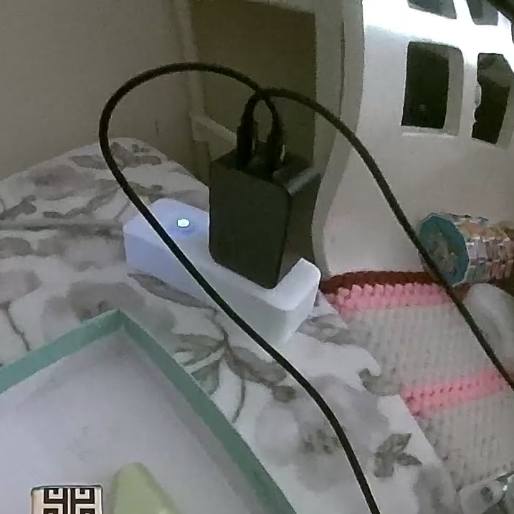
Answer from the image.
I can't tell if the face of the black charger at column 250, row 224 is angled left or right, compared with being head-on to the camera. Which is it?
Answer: left
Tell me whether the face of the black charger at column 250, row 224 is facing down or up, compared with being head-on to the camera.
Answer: down
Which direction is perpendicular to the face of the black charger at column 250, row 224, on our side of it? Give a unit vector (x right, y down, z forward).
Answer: (-0.47, 0.52, -0.71)
